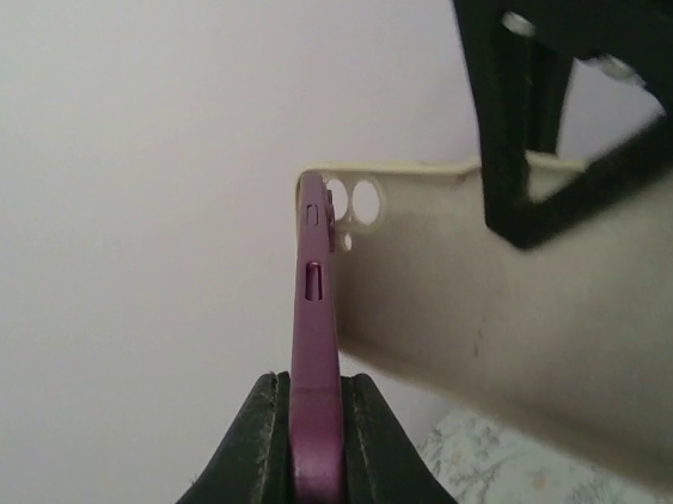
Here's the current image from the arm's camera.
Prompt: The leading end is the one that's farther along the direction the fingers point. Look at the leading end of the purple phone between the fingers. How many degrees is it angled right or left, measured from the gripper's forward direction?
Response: right by 1 deg

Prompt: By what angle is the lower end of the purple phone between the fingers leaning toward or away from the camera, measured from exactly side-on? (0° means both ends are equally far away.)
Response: toward by 65 deg

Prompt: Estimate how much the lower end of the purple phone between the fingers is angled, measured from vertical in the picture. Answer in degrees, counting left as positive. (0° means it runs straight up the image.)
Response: 1

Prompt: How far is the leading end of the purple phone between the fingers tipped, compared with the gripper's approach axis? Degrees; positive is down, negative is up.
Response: 4

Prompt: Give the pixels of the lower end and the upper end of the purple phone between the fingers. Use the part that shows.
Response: [314, 503] and [317, 173]

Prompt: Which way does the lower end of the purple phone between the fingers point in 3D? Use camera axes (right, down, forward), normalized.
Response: (0.03, 0.42, -0.91)

